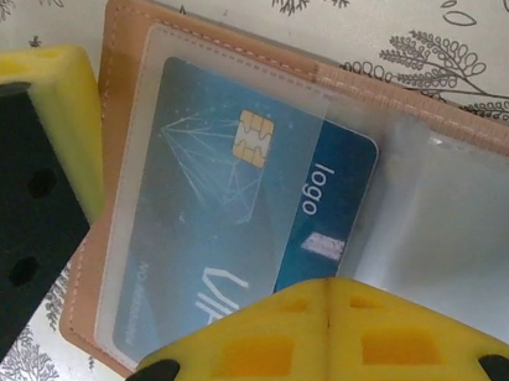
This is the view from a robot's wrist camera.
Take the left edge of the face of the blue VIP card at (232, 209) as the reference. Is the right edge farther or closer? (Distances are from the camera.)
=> closer
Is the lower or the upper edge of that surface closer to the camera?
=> the upper edge
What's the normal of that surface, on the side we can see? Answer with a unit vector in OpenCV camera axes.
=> x=-0.51, y=0.28, z=-0.81
